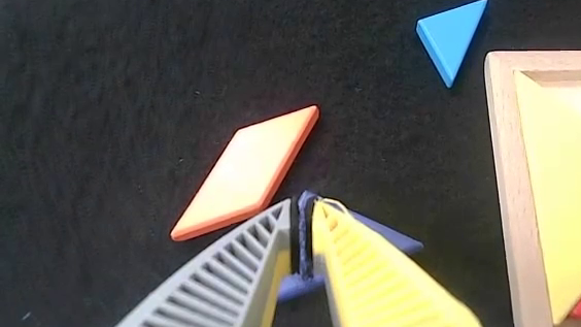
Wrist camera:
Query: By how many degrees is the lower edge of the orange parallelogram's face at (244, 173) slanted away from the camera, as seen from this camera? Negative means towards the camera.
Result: -24
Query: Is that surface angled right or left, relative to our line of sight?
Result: left
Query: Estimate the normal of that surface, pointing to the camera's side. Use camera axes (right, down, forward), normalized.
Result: [-0.22, -0.40, -0.89]
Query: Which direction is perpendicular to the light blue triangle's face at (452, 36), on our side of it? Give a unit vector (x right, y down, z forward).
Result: [-0.12, -0.39, -0.91]
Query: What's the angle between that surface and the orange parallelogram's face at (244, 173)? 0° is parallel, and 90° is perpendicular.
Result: 6°
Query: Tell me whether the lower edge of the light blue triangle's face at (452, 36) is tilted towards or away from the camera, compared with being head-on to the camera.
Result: towards the camera
